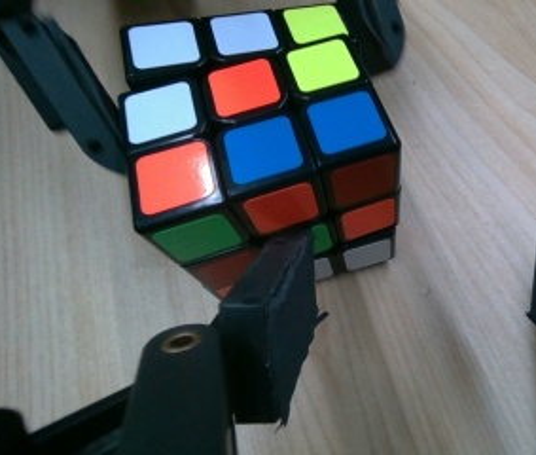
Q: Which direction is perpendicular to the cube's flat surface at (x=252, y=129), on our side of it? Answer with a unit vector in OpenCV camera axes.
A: x=-0.24, y=-0.45, z=-0.86
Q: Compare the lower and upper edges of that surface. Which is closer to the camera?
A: the lower edge
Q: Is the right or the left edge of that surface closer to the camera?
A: the right edge
